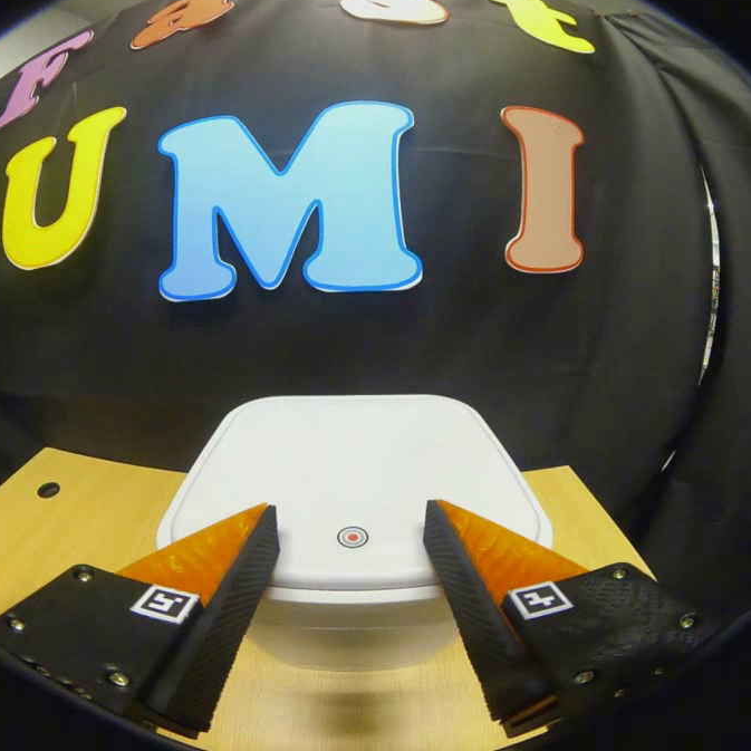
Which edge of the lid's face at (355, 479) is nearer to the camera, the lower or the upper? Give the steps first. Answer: Normal (right, down, forward): [0.02, -0.92, -0.38]
Result: lower
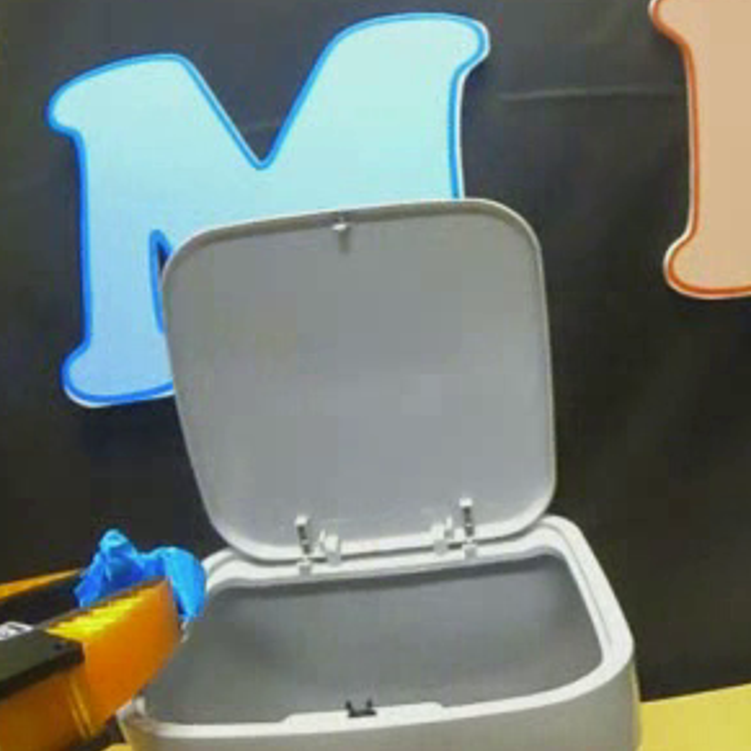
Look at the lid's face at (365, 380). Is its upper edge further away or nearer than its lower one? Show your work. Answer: Normal (right, down, forward): [-0.09, 0.21, -0.97]
Result: nearer
